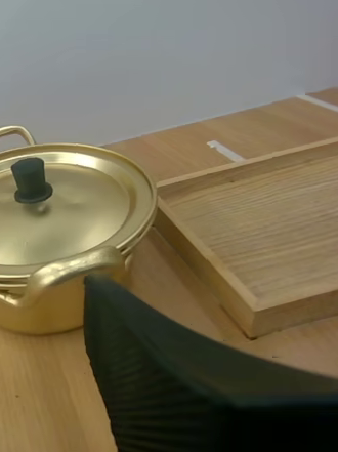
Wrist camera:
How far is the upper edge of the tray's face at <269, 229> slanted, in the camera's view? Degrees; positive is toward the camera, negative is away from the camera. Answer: -54
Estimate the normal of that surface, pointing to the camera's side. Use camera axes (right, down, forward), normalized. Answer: [0.02, -0.80, -0.60]
